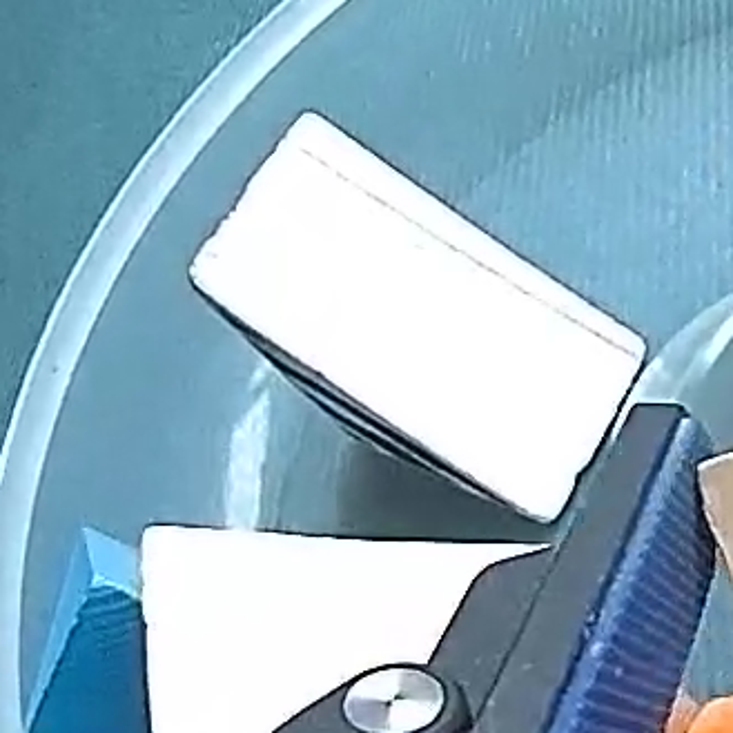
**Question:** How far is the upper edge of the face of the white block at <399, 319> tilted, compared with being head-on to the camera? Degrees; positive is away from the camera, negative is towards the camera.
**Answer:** 11

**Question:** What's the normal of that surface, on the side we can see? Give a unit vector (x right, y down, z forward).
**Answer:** [0.01, -0.15, -0.99]

